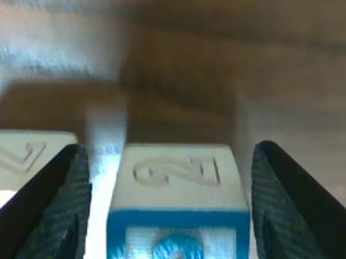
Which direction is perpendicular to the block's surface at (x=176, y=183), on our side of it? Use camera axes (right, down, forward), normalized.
x=0.03, y=-0.93, z=-0.37

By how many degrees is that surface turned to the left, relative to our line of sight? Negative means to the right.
-4

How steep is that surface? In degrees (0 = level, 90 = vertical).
90°.

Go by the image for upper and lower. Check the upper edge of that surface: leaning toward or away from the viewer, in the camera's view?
Away.

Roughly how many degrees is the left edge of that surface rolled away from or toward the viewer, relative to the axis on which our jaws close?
1° toward.

